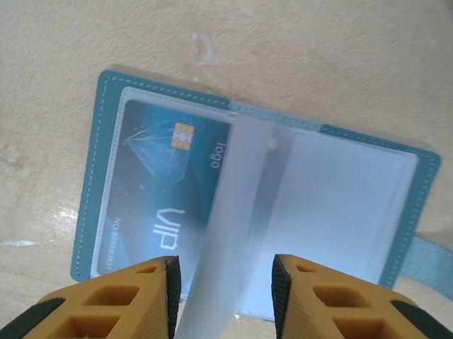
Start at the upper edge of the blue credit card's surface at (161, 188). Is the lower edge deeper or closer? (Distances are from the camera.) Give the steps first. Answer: Normal (right, down, forward): (0.01, 0.21, -0.98)
Result: Deeper
